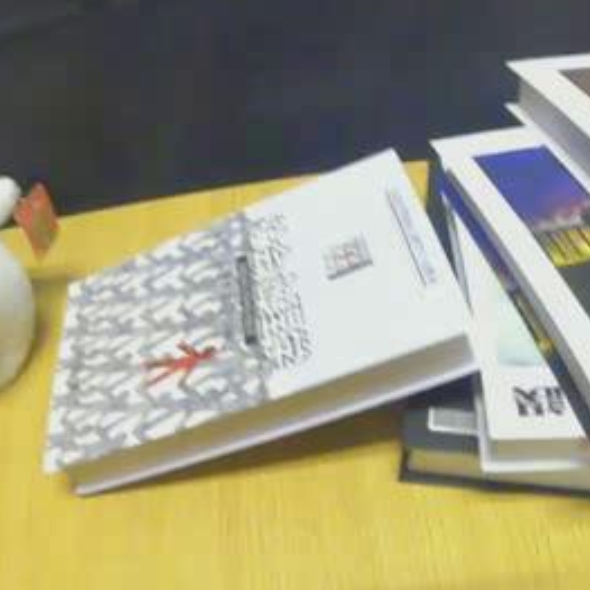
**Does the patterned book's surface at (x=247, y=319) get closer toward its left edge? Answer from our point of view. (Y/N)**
N

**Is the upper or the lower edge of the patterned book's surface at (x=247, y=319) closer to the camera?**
Lower.

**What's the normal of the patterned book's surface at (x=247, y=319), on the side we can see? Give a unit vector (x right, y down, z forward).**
[-0.41, -0.65, -0.63]

